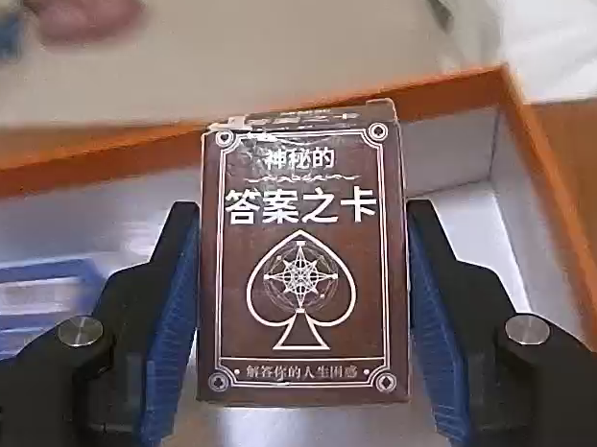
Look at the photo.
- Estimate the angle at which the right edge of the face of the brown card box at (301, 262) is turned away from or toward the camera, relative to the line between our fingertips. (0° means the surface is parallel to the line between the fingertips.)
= toward by 6 degrees
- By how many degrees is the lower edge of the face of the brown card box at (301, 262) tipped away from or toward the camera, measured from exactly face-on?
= toward by 3 degrees
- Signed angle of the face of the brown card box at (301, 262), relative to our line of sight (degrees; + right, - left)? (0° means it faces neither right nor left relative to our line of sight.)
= -5
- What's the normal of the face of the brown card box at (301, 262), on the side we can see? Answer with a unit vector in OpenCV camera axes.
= [-0.09, -0.12, -0.99]
